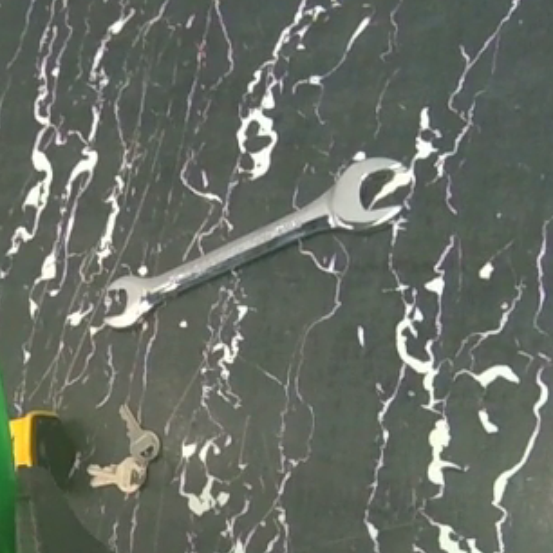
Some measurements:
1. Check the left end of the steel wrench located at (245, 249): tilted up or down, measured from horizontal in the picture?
down
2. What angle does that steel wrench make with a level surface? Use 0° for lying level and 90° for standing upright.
1 deg
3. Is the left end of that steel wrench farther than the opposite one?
yes
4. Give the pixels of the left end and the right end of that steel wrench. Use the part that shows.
(99, 314) and (410, 175)
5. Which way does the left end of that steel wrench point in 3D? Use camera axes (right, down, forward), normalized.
[-0.87, 0.36, 0.34]
